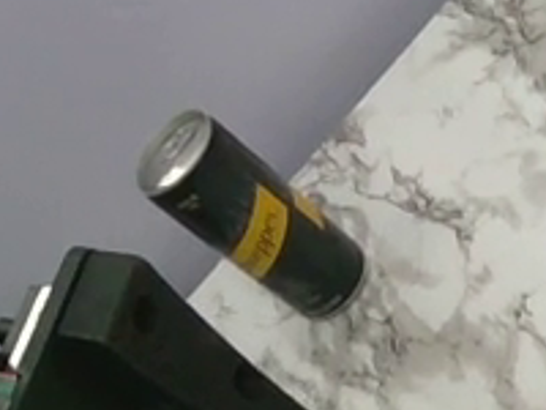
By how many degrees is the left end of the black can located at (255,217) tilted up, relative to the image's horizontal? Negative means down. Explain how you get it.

Ends: left (155,137); right (354,295)
Result: 38

